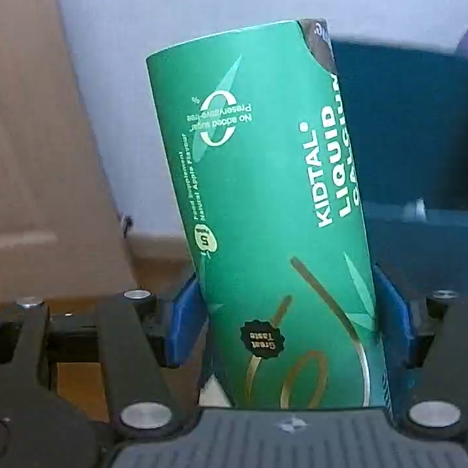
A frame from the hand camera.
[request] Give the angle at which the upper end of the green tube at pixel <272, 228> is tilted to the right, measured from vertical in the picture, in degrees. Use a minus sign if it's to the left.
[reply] -13
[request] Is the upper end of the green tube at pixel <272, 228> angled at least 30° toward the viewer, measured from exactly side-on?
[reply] No
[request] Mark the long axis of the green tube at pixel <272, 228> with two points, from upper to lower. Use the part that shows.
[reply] <229, 31> and <318, 423>
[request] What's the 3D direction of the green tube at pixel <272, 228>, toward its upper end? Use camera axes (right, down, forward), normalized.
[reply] x=-0.23, y=-0.96, z=-0.19
